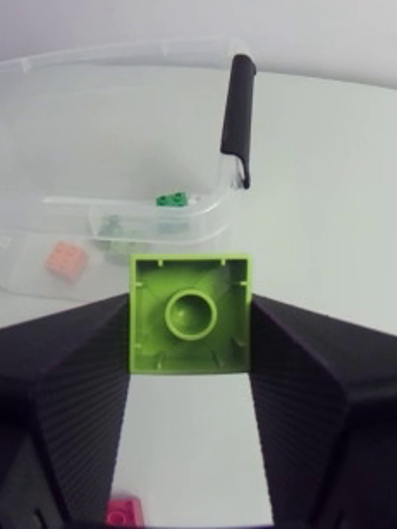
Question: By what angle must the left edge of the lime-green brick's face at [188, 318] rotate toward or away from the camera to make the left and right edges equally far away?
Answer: Turn it 2° away from the camera

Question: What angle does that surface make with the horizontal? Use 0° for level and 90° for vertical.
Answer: 25°

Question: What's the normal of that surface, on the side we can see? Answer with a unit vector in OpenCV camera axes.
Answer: [0.05, -0.13, -0.99]

